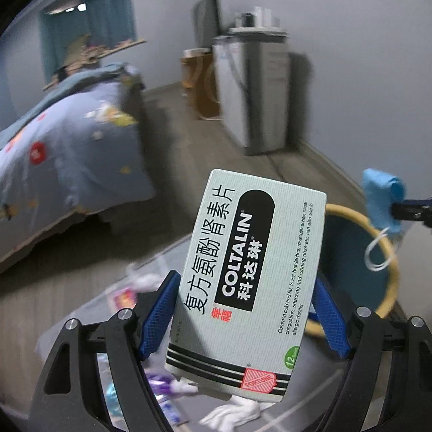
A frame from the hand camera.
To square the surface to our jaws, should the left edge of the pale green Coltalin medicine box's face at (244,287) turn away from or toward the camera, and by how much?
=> Turn it 3 degrees toward the camera.
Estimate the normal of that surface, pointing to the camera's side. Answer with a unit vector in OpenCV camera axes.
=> [-0.17, -0.34, -0.93]
